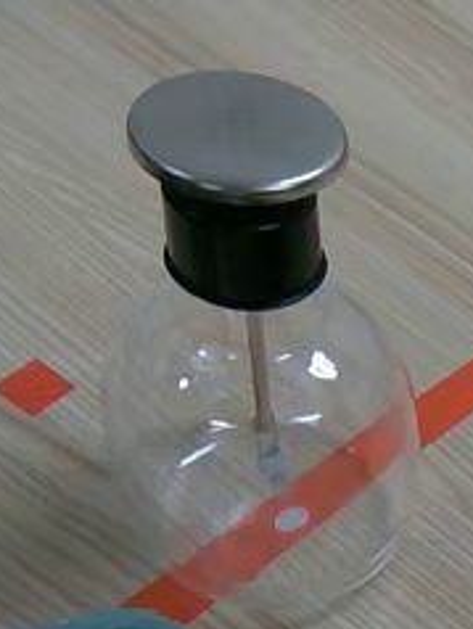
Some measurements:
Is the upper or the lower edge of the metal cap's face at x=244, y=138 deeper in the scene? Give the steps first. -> Normal (right, down, forward): x=-0.09, y=-0.74, z=-0.67
Result: upper
